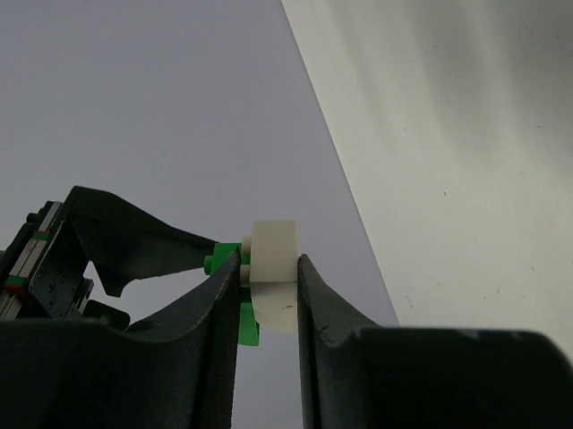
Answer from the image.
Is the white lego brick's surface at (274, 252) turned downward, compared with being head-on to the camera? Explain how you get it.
Normal (right, down, forward): [0.01, -0.60, -0.80]
Result: No.

